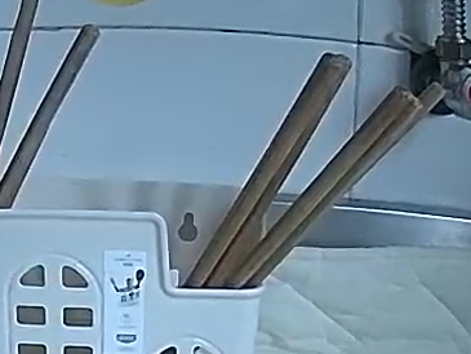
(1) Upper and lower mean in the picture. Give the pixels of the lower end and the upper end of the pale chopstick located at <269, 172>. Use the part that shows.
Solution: <193, 290> and <343, 55>
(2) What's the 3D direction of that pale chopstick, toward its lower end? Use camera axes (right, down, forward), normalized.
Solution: [-0.43, 0.71, 0.56]
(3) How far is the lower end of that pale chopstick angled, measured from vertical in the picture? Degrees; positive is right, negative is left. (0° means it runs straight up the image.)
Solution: -33
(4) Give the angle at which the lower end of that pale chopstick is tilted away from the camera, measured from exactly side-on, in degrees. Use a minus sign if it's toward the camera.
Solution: 34
